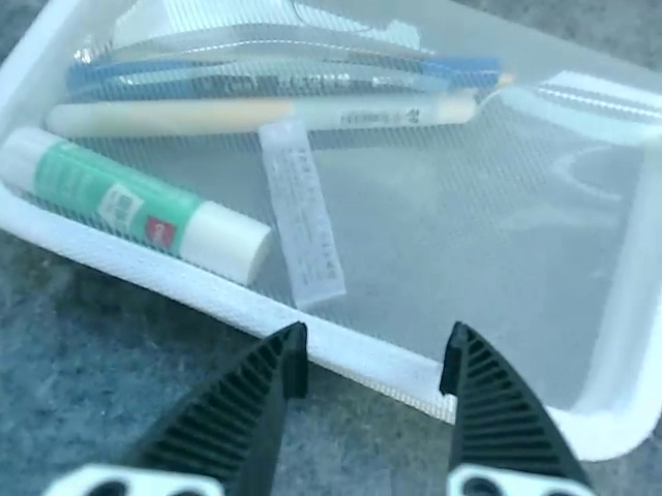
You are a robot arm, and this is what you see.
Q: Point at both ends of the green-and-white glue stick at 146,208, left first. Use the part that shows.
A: 1,146 and 264,258
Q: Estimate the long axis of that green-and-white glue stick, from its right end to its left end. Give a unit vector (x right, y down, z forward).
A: [-0.91, -0.40, -0.05]
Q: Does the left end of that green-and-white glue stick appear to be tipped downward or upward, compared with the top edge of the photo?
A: upward
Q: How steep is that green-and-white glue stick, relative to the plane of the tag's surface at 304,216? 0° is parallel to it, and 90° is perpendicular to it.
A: 7°
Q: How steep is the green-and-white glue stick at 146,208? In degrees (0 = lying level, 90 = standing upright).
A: 7°
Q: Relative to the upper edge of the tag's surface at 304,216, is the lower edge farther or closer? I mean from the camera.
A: closer
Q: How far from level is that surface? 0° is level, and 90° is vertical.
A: 0°
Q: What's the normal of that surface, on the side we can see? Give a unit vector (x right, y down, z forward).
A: [0.04, -0.25, -0.97]
